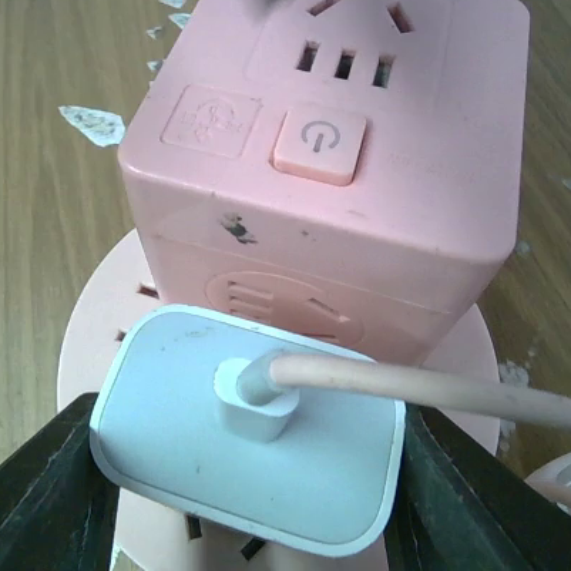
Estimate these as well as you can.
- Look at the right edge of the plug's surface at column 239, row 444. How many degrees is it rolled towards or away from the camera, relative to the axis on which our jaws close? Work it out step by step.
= Normal (right, down, forward): (0.04, -0.42, -0.91)
Line between the fingertips: (1.00, -0.01, 0.07)
Result: 1 deg towards the camera
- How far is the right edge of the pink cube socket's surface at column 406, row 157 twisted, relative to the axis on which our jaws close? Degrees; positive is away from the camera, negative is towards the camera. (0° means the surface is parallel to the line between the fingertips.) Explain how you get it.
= Normal (right, down, forward): (0.03, -0.39, -0.92)
Line between the fingertips: (1.00, -0.01, 0.07)
Result: -2
